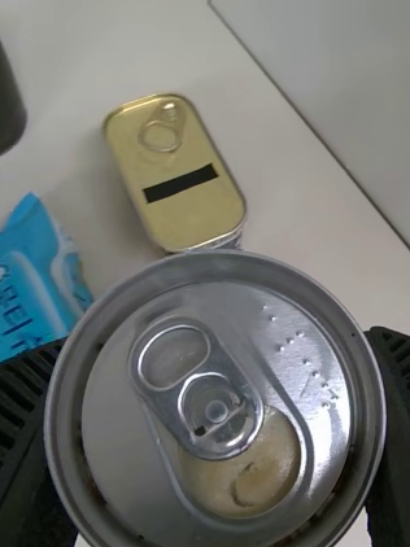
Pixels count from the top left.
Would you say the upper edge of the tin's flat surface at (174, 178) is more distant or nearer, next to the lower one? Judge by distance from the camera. more distant
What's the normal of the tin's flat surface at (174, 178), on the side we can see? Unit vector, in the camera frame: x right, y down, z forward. [-0.06, -0.41, -0.91]
